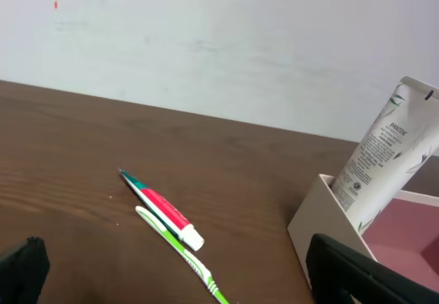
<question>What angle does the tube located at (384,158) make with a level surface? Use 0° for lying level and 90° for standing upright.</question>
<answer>76 degrees.</answer>
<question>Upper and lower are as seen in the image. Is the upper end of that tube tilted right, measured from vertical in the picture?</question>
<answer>Yes.</answer>
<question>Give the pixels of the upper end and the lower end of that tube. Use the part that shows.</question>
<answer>(428,80) and (346,226)</answer>
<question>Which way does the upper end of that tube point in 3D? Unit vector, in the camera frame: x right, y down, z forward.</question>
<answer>x=0.32, y=-0.91, z=-0.26</answer>
